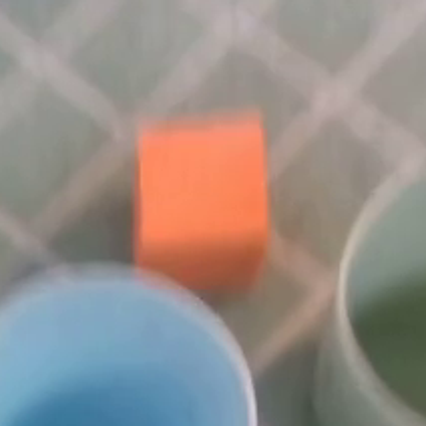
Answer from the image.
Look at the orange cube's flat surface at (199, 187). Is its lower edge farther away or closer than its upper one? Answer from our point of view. closer
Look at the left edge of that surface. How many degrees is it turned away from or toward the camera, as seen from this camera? toward by 8°
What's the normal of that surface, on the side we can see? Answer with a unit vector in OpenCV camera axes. [0.13, -0.46, -0.88]
